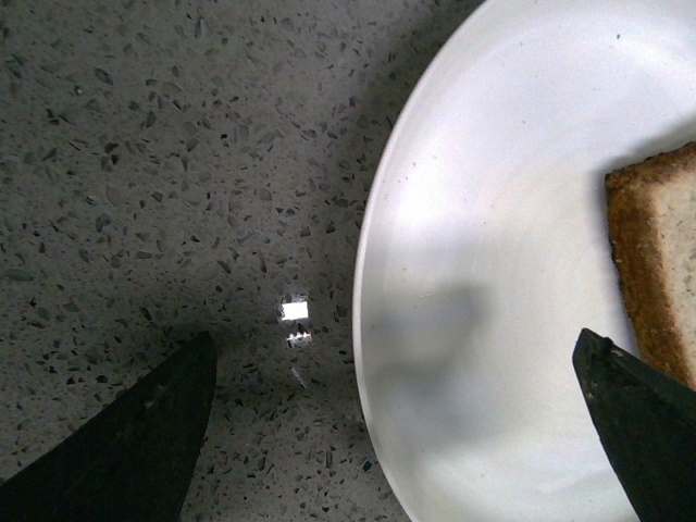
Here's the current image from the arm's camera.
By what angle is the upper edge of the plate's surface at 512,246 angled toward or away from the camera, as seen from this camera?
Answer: 3° toward the camera
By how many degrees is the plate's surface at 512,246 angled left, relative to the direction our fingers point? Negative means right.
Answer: -19
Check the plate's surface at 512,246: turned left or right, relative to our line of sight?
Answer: right
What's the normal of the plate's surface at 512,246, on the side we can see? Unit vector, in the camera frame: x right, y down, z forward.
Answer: [0.31, 0.07, -0.95]
